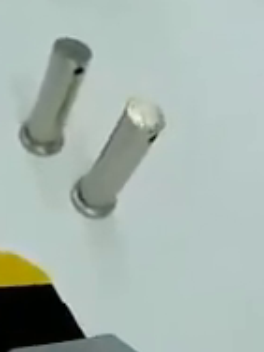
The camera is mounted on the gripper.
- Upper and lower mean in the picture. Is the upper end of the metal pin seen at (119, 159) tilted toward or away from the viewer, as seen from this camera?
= toward
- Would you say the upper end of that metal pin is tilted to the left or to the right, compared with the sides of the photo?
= right
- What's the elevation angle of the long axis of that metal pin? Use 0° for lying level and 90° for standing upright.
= 89 degrees
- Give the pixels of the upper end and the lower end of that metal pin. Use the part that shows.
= (152, 102) and (83, 213)
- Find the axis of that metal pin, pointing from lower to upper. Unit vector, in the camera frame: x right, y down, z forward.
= (0.43, -0.58, -0.69)
